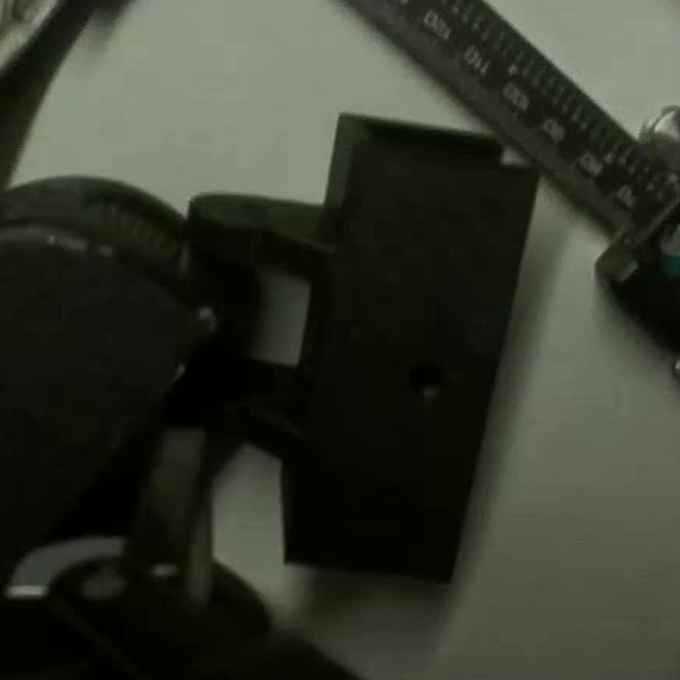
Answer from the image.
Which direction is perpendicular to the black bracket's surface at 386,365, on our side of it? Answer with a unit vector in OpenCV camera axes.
[0.06, 0.27, -0.96]

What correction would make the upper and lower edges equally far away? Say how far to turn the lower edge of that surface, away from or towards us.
Turn it 17° towards us

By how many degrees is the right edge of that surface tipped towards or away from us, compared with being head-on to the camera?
6° away from us

